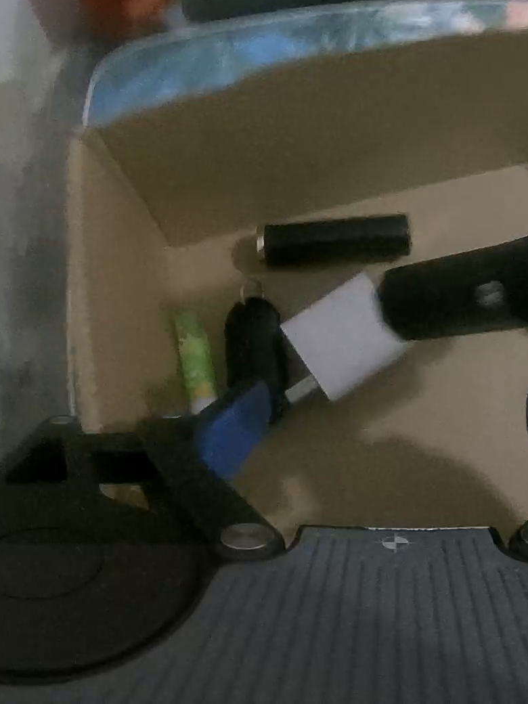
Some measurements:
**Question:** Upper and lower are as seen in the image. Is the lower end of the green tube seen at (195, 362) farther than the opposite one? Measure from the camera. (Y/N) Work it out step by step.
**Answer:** Ends: lower (205, 411); upper (185, 312)
Axis, upper to lower (right, down, forward): [0.23, 0.94, -0.25]
Result: N

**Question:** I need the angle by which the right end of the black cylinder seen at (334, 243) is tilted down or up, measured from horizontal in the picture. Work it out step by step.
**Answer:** Ends: right (411, 235); left (257, 252)
Result: Up by 6°.

